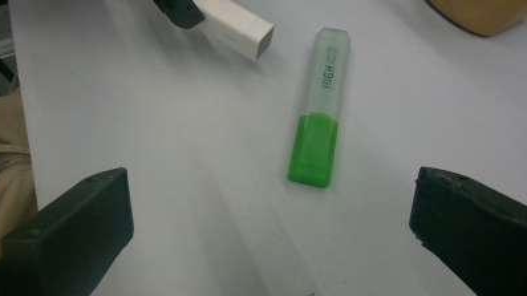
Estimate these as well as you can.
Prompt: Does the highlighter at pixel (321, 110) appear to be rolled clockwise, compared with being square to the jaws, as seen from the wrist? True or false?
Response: True.

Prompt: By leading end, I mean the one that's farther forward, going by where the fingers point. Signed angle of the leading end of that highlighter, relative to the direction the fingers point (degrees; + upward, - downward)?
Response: 47

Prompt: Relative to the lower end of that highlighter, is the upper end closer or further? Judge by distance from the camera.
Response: Further.

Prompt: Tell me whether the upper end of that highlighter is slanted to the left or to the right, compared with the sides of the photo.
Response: To the right.

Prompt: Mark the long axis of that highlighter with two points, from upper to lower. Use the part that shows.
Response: (337, 29) and (307, 184)

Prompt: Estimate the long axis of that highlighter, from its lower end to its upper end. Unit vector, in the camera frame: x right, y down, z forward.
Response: [0.24, -0.86, 0.45]

